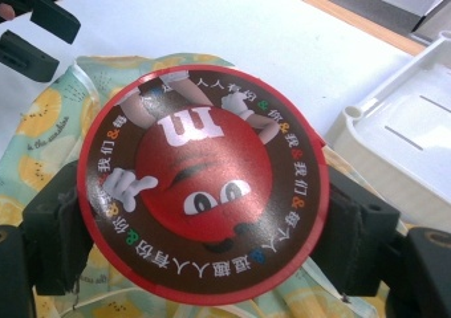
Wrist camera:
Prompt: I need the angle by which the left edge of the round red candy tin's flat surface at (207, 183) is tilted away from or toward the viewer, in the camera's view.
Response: 7 deg toward

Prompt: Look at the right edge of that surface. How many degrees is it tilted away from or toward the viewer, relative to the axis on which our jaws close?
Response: 1 deg toward

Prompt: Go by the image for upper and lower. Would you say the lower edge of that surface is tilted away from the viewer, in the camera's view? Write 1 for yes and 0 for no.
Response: 0

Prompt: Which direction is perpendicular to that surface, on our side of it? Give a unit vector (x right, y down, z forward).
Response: (0.17, -0.30, -0.94)

